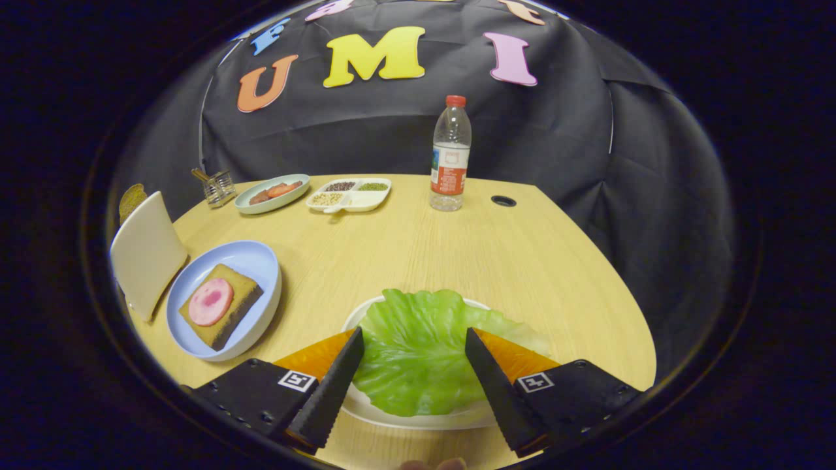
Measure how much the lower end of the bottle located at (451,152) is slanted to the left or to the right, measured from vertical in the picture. 7 degrees left
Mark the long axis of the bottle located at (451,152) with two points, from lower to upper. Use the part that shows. (443,210) and (457,95)
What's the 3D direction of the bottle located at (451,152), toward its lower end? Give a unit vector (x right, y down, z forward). [-0.06, 0.85, 0.53]
